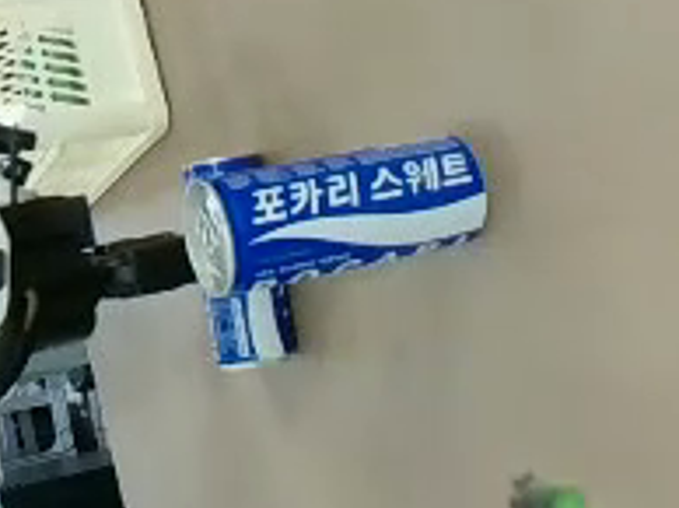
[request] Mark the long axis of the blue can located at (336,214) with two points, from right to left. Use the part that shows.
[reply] (487,191) and (186,237)
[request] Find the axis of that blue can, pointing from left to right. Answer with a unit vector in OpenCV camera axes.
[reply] (0.94, -0.15, 0.30)
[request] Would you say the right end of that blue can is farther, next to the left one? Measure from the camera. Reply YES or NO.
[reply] YES
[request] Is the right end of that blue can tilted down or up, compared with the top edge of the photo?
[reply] Up
